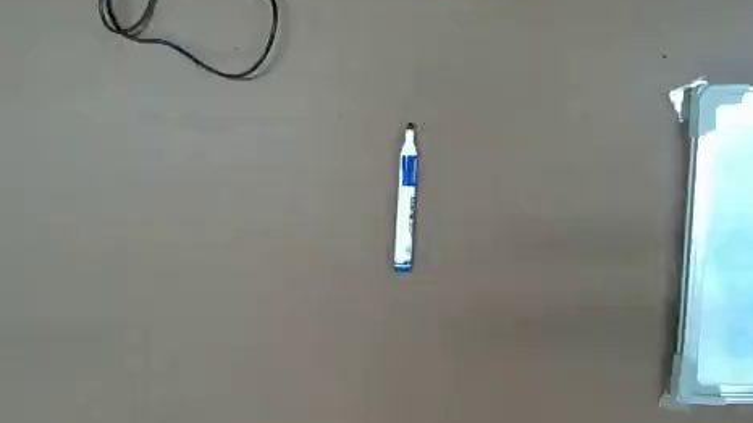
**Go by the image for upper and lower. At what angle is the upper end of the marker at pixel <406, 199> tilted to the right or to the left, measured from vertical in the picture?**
right by 3 degrees

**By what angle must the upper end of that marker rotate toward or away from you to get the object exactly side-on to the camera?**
turn it away from me by 1 degree

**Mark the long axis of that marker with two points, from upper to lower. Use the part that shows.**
<411, 124> and <402, 272>

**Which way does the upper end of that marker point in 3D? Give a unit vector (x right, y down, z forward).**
x=0.05, y=-1.00, z=-0.04

